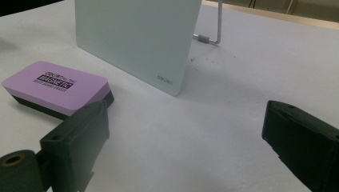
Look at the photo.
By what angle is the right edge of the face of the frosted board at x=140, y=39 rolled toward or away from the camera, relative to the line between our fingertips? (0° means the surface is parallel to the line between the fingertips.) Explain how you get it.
Normal (right, down, forward): (-0.58, 0.27, -0.77)
Line between the fingertips: (1.00, 0.01, 0.01)
Result: 36° toward

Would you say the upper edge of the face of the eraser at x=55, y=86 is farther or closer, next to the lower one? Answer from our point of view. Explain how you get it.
Normal (right, down, forward): (-0.03, -0.71, -0.70)
Result: farther

